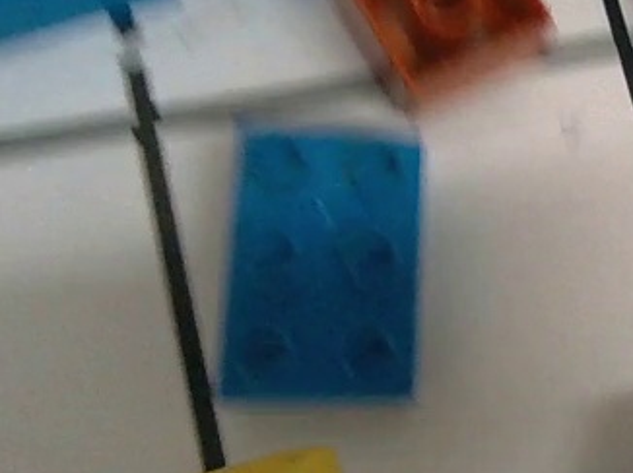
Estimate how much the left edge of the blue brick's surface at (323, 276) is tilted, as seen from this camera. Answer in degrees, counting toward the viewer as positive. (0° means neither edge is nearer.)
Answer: -4
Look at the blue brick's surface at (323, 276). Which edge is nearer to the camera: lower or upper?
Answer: Lower
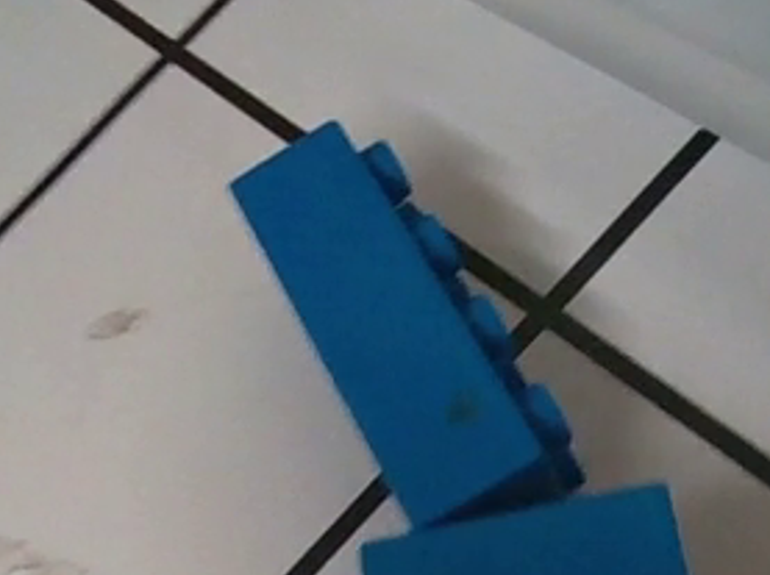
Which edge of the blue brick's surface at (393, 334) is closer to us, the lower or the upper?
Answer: Lower
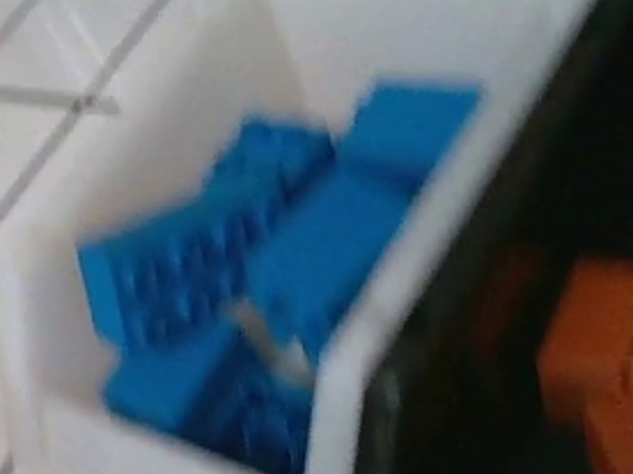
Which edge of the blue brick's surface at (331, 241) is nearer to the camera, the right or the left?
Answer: Right
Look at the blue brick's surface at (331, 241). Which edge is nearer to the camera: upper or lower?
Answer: Lower
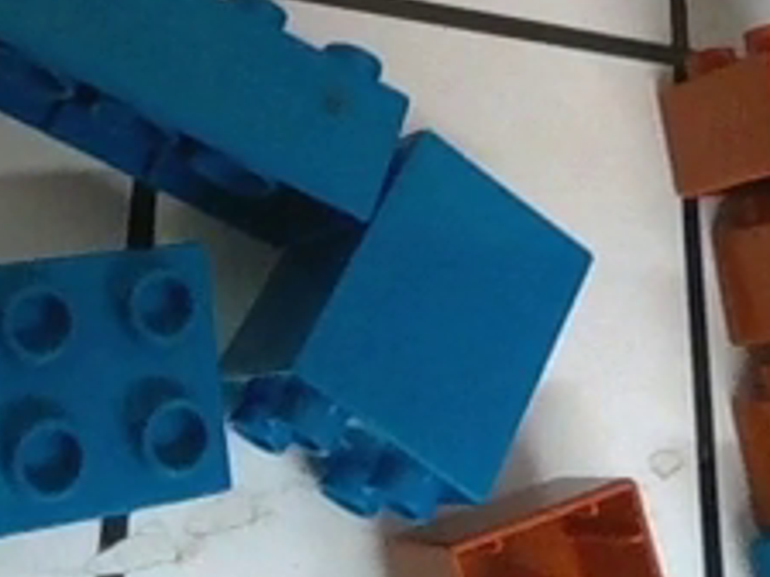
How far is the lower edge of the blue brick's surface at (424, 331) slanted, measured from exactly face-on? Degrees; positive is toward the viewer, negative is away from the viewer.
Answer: 5
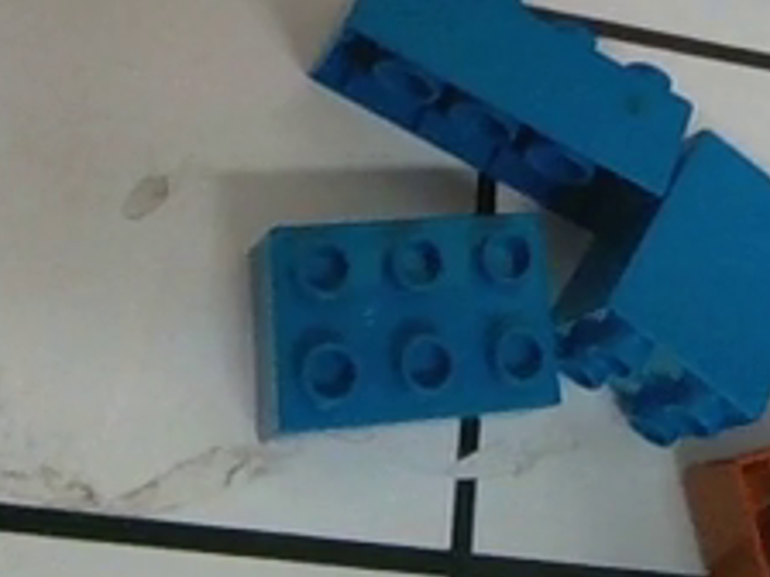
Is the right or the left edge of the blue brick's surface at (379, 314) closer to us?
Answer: Left
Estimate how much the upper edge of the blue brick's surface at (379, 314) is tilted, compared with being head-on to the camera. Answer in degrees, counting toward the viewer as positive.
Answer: -8
